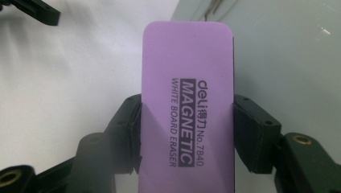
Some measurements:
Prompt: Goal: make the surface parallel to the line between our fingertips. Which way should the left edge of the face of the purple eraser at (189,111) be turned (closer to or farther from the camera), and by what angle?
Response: turn it 2° closer to the camera

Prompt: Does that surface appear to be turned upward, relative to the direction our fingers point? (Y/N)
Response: Y

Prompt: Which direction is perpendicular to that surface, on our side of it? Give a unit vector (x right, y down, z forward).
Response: [-0.02, -0.10, -1.00]

